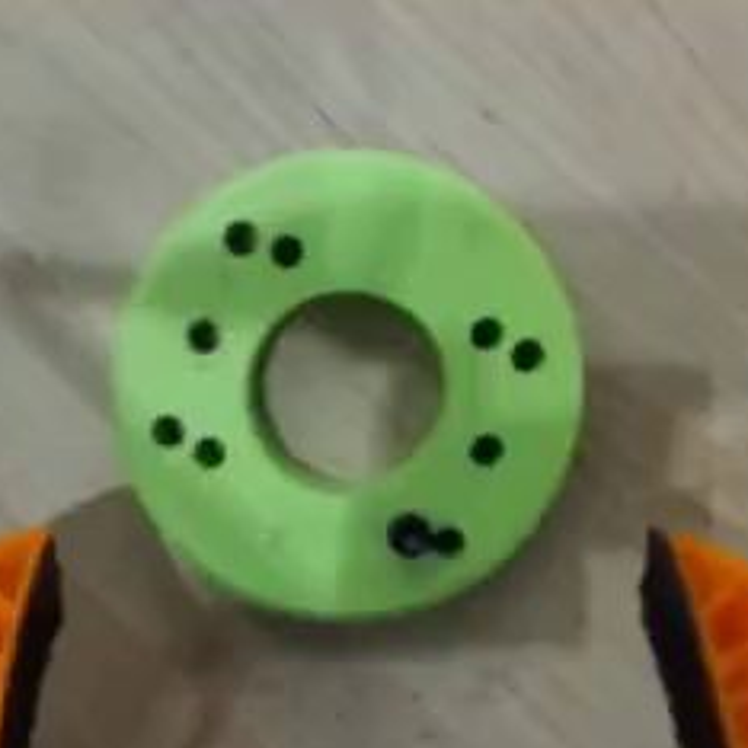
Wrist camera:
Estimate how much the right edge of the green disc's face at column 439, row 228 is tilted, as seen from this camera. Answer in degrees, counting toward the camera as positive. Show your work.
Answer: Normal (right, down, forward): x=0.01, y=-0.04, z=-1.00
Result: -4
